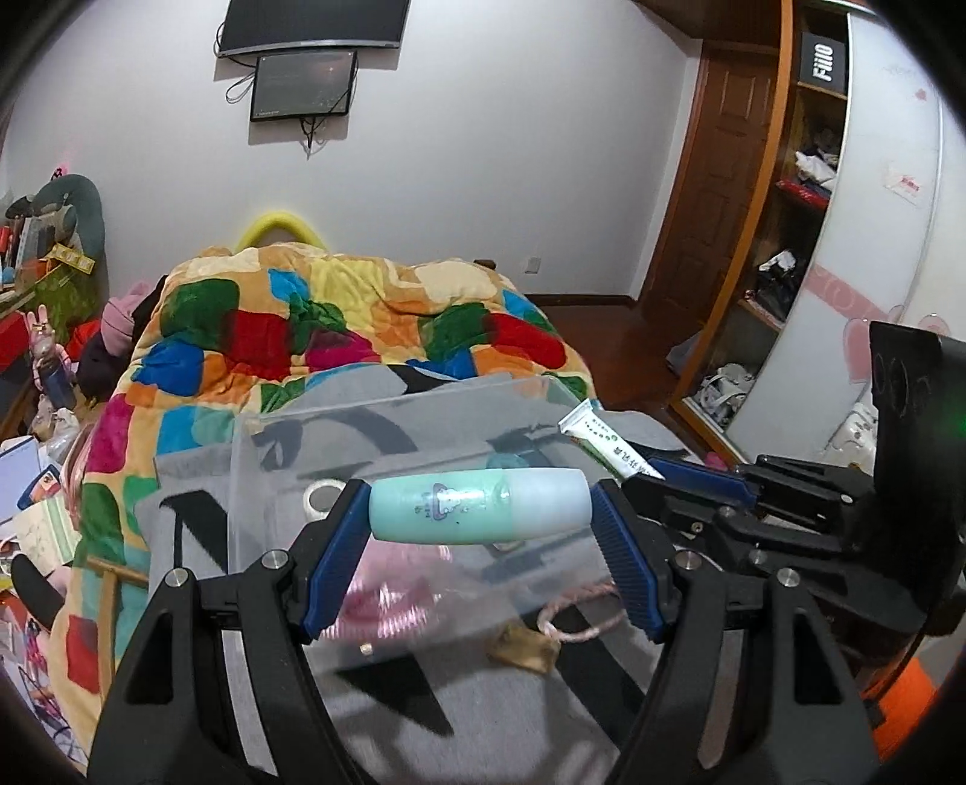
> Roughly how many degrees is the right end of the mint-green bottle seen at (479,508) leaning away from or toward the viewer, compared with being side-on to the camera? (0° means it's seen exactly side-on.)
away by 6°
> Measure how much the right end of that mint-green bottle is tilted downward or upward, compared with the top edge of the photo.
up by 3°
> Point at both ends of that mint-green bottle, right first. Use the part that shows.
(590,499) and (369,510)
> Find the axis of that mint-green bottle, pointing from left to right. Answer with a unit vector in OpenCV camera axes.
x=0.99, y=-0.02, z=0.12
